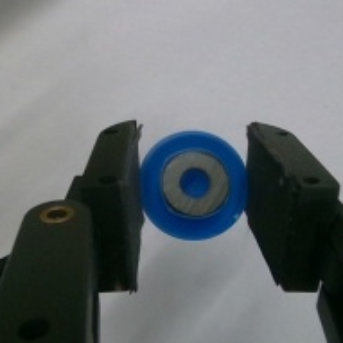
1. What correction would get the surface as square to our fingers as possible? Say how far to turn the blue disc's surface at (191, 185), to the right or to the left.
turn it left by 1 degree
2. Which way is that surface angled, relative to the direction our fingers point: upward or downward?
up
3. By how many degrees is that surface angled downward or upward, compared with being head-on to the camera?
0 degrees
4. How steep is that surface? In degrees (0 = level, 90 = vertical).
20 degrees
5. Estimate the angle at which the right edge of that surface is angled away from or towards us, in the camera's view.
away by 4 degrees
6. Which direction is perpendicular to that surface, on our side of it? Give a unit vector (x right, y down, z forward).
(0.02, -0.04, -1.00)
